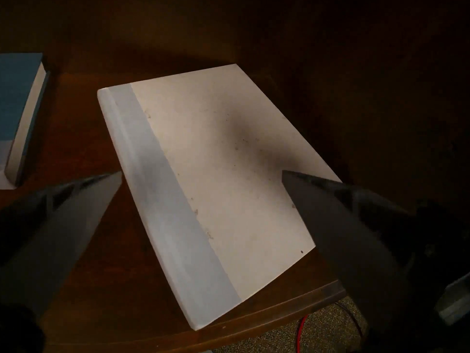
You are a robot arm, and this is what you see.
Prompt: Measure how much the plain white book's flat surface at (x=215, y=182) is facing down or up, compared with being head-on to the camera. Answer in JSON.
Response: {"direction": "up", "degrees": 26}

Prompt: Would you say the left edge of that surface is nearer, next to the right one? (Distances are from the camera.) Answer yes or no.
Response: yes

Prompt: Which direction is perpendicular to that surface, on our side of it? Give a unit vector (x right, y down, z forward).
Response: (0.29, -0.46, -0.84)

